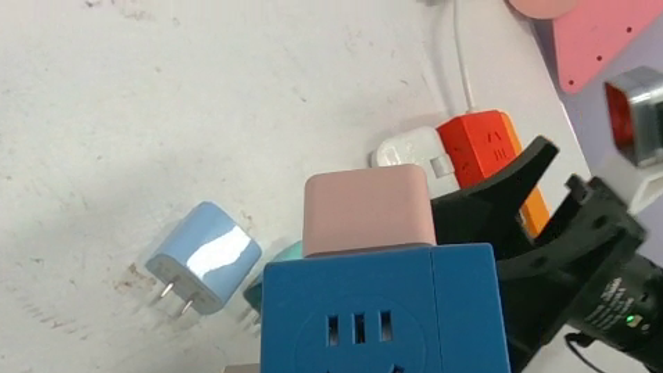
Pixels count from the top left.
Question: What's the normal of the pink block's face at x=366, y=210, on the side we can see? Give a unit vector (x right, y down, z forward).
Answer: x=-0.19, y=-0.66, z=-0.72

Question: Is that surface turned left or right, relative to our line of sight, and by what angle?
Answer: left by 11°

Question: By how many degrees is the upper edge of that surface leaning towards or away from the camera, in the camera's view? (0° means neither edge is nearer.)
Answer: away from the camera by 40°

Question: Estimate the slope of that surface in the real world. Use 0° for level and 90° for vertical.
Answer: 51°

